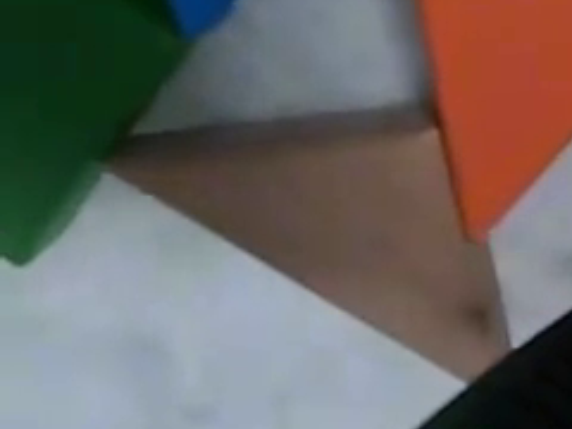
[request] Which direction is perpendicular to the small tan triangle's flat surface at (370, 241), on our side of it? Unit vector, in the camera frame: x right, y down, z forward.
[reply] [-0.35, 0.52, -0.78]
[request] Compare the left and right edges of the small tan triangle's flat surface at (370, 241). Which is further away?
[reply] the left edge
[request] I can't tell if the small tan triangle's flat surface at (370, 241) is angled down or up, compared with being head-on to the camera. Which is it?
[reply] down
